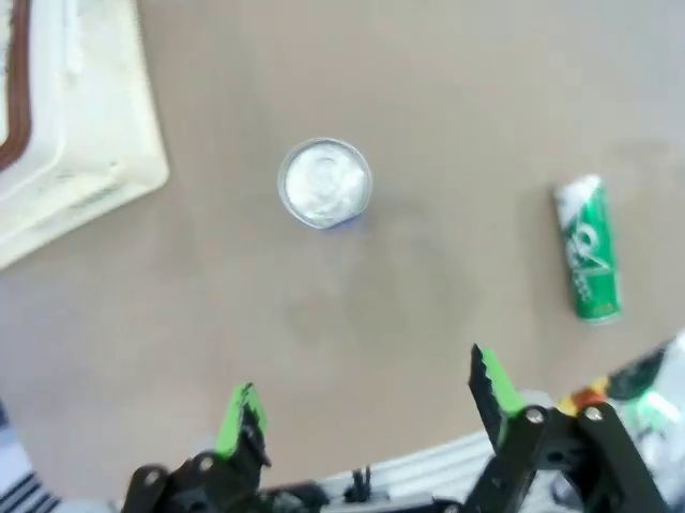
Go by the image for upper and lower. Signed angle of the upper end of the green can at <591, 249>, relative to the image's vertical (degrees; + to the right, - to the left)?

-9

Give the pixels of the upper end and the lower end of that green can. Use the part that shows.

<577, 177> and <599, 322>

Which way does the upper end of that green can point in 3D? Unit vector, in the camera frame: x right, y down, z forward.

x=-0.23, y=-0.97, z=-0.04

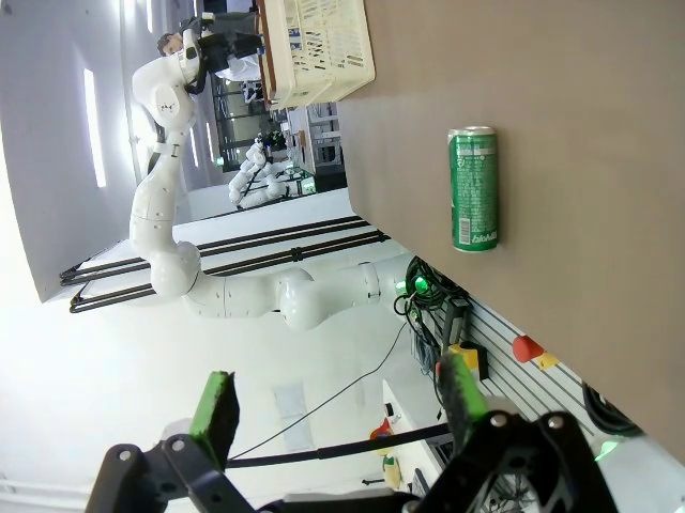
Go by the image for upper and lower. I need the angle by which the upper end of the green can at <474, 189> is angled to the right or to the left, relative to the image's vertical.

right by 1 deg

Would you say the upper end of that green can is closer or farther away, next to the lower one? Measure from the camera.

closer

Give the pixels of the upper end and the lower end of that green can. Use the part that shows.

<474, 126> and <472, 251>

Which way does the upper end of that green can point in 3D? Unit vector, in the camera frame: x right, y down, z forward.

x=-0.07, y=-0.94, z=-0.35

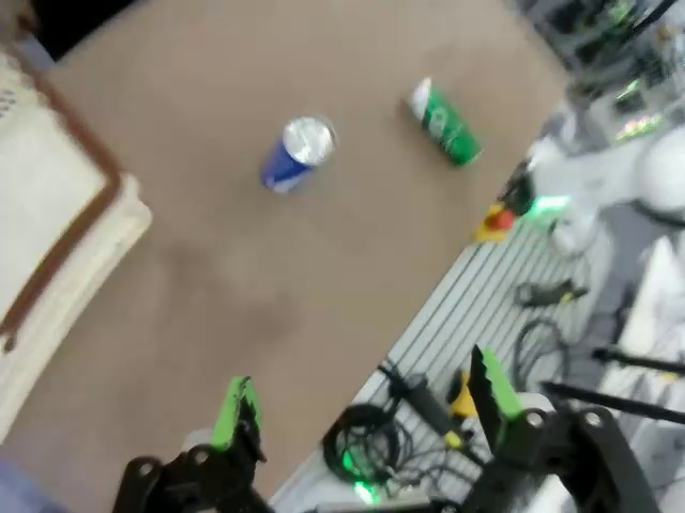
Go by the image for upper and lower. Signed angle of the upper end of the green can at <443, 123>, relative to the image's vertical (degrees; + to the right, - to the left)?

-38

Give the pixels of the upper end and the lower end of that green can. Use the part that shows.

<413, 87> and <472, 161>

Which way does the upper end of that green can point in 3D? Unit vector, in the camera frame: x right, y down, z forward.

x=-0.65, y=-0.73, z=-0.20

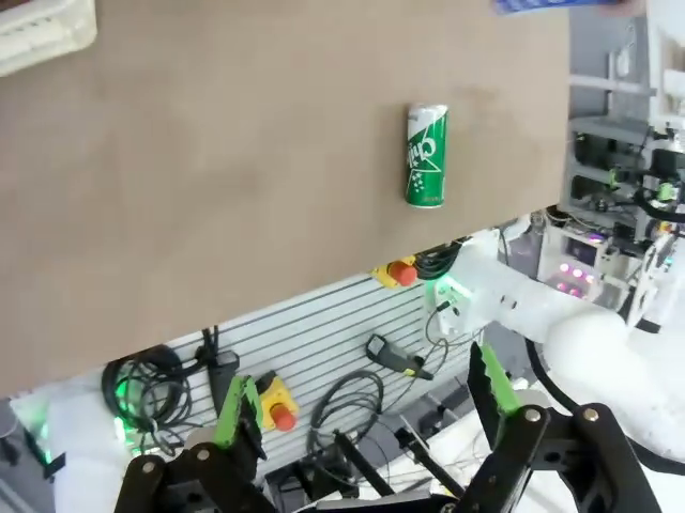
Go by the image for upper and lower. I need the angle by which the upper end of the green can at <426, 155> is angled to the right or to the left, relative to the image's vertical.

right by 4 deg

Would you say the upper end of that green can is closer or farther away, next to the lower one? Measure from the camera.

closer

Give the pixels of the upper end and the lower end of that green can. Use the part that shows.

<430, 103> and <422, 208>

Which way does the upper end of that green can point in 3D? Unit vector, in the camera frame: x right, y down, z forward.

x=0.01, y=-0.90, z=-0.43

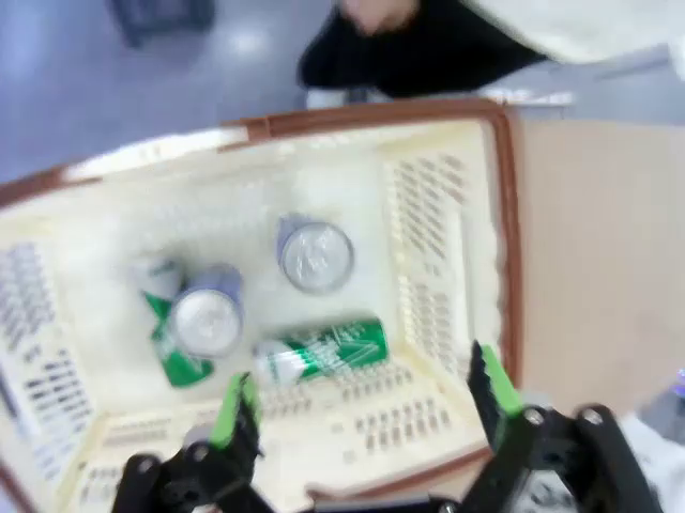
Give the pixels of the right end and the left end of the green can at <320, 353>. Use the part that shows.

<386, 338> and <253, 366>

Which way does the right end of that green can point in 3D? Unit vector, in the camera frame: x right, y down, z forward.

x=0.96, y=-0.17, z=0.22

